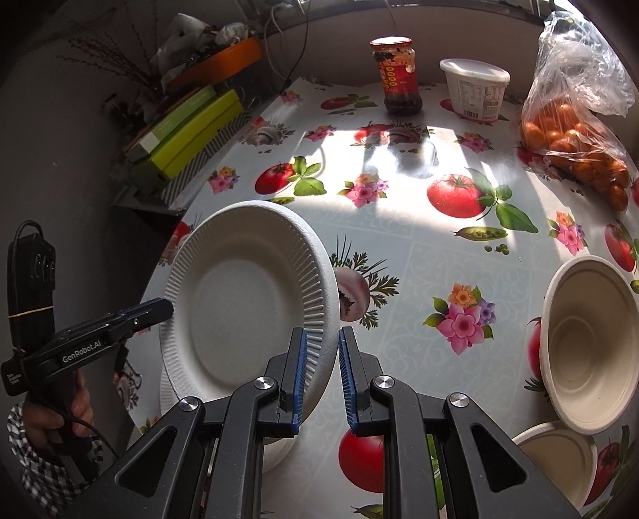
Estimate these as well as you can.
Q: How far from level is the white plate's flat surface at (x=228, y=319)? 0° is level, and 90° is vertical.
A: 12 deg
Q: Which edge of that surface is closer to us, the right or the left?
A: right
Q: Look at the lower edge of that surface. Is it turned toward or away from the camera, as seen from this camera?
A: toward
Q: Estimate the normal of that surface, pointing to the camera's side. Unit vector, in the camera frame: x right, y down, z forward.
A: (-0.40, -0.33, -0.86)
